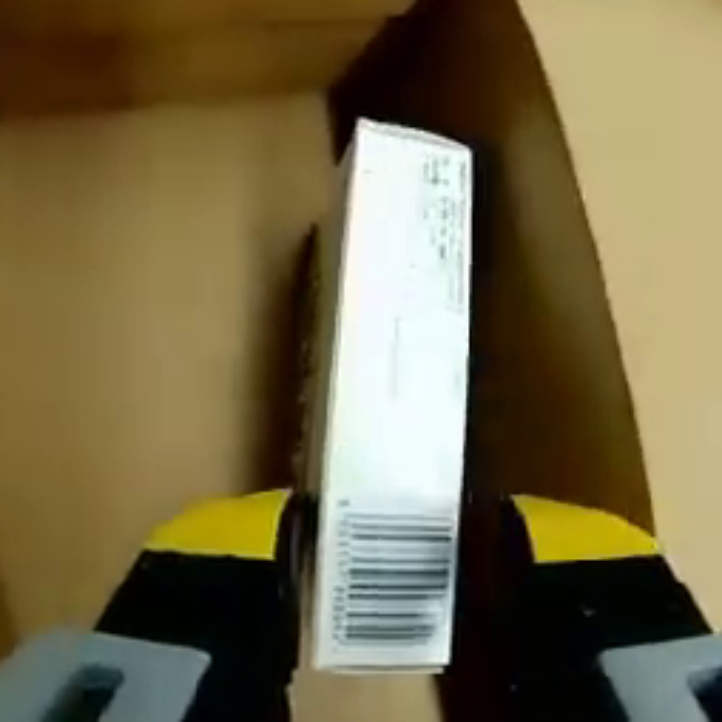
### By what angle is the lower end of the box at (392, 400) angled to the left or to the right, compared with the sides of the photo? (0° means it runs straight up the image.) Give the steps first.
Ends: lower (377, 673); upper (404, 122)
Result: 3 deg to the left

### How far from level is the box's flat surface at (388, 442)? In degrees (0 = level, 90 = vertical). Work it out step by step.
Normal (right, down, forward): (0.24, -0.14, -0.96)
Up: (0.21, -0.12, -0.97)
Result: 2 deg

